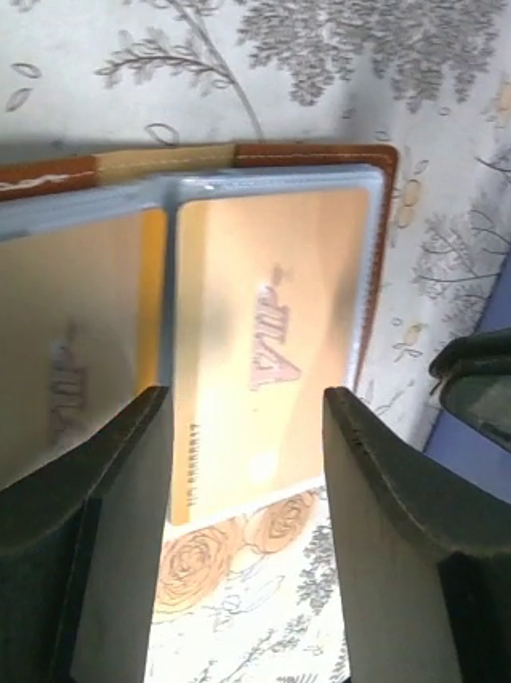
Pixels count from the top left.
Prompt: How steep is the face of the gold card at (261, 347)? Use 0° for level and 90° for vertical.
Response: 4°

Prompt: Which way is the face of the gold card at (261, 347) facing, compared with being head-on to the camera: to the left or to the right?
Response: to the right

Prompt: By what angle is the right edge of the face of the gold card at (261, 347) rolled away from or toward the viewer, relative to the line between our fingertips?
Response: away from the viewer by 40°

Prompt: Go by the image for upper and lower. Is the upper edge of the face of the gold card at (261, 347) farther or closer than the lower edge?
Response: closer

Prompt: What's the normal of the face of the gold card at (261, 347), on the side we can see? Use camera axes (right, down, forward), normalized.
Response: (0.64, 0.37, -0.68)

